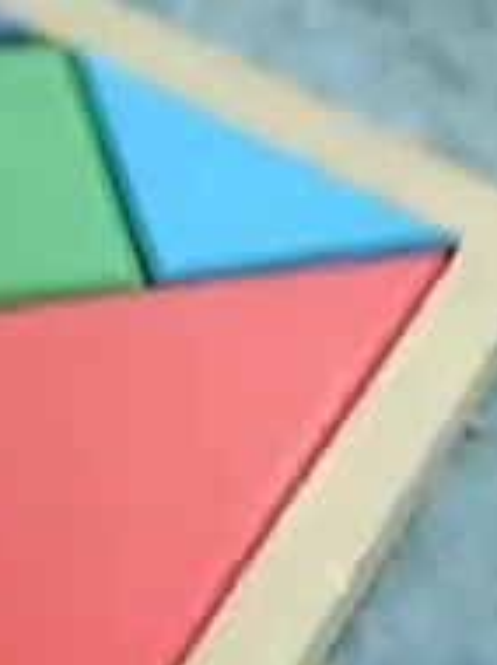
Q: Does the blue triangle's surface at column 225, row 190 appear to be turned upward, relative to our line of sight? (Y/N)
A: Y
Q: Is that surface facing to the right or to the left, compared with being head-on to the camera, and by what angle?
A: right by 4°
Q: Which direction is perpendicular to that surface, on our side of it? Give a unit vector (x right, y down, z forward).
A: [0.05, -0.64, -0.77]
